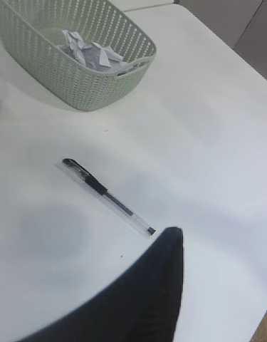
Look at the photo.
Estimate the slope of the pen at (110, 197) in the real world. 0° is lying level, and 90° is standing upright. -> 4°
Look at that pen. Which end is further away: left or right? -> The left end
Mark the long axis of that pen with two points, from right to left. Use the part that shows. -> (152, 234) and (64, 158)
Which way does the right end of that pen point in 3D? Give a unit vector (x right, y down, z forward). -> (0.73, 0.67, -0.14)
